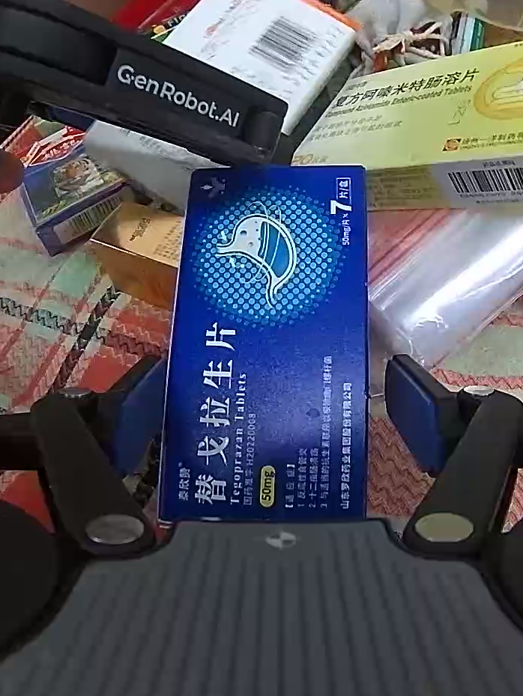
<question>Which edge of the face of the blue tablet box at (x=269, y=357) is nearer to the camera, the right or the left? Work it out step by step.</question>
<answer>Normal (right, down, forward): (-0.17, -0.26, -0.95)
Result: Right.</answer>
